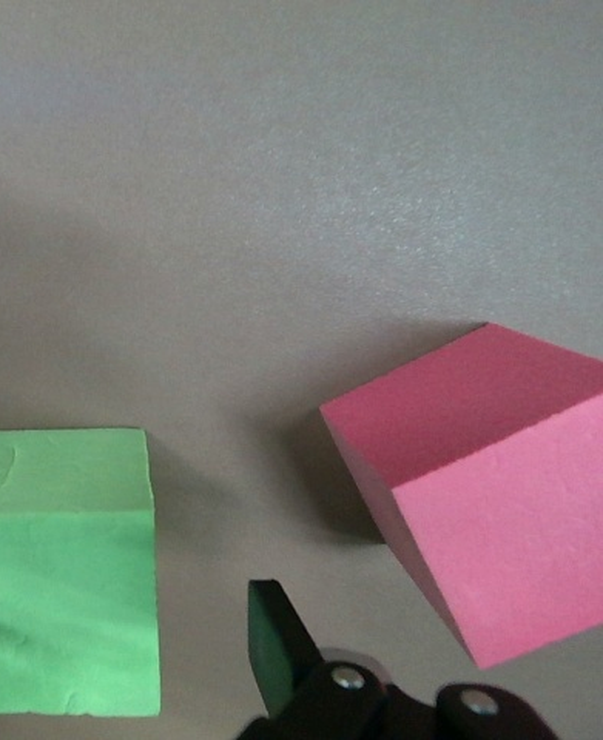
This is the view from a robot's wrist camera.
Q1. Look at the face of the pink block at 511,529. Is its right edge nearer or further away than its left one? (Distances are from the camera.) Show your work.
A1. Normal (right, down, forward): [0.26, 0.24, -0.93]
Result: further away

